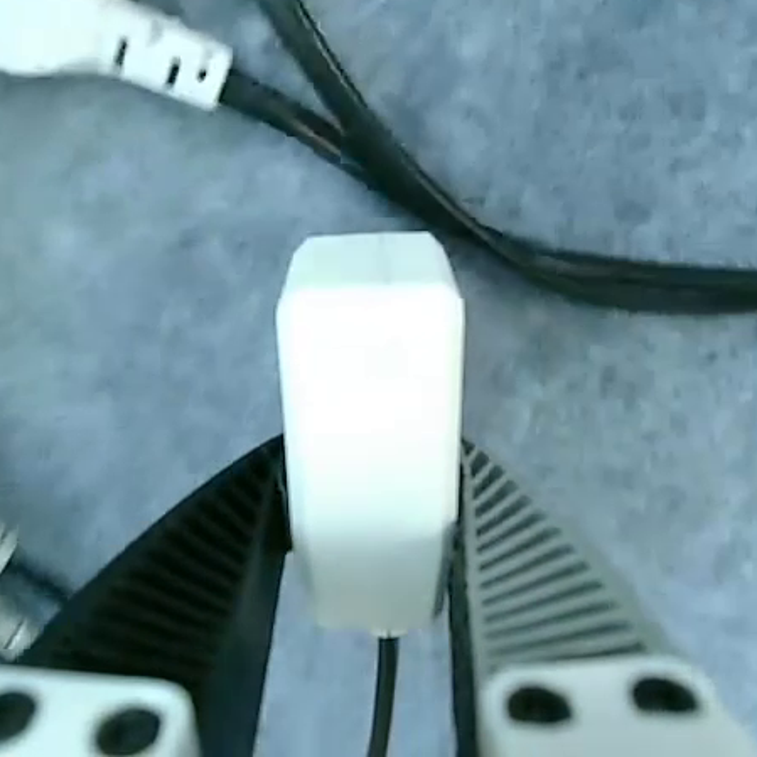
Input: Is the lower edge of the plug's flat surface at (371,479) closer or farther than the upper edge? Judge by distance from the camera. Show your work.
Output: Normal (right, down, forward): x=-0.06, y=0.48, z=-0.88
Result: Farther
